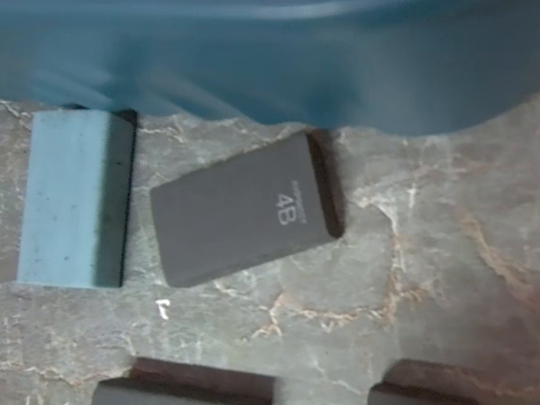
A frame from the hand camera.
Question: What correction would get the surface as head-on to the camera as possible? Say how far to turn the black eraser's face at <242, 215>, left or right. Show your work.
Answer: Normal (right, down, forward): x=-0.50, y=-0.18, z=-0.85
Result: turn it 34° right

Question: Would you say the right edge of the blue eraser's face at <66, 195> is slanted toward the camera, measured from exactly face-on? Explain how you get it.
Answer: Normal (right, down, forward): x=-0.50, y=-0.21, z=-0.84
Result: yes

